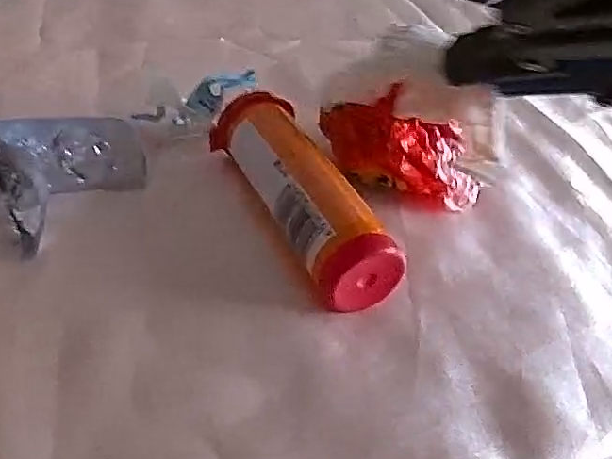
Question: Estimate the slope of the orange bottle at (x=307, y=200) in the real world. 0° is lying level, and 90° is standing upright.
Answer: 2°.

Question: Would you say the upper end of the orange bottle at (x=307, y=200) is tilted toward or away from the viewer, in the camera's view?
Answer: Away.

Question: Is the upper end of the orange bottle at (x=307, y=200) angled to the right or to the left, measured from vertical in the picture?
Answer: Left.

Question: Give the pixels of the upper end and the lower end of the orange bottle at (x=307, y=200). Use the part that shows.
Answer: (x=233, y=100) and (x=378, y=303)

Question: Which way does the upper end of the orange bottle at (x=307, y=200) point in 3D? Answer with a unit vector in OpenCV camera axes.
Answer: [-0.43, -0.65, 0.63]

